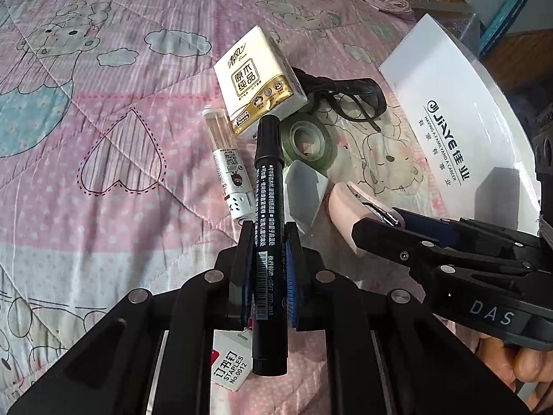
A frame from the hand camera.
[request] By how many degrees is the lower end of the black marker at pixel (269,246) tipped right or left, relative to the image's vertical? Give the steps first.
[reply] Ends: lower (270,376); upper (268,115)
Result: 1 deg right
